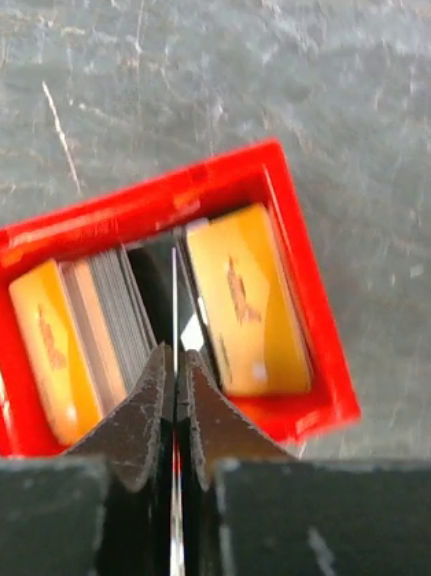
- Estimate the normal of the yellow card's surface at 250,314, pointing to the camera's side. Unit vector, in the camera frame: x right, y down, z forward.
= (-0.40, 0.15, -0.90)
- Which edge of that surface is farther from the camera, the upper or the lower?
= the lower edge
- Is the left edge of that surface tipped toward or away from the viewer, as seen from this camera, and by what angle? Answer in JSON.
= {"direction": "away", "degrees": 21}
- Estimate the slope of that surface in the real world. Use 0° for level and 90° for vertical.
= 23 deg
